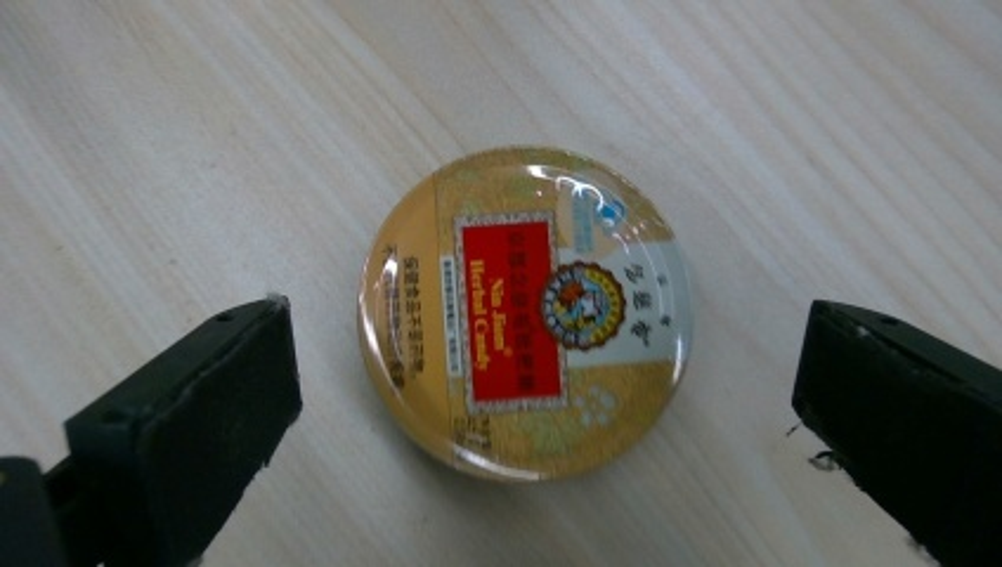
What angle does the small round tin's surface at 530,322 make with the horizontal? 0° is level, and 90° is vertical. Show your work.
Normal (right, down, forward): [0.01, -0.07, -1.00]
Up: [0.03, -0.05, -1.00]
Result: 1 deg

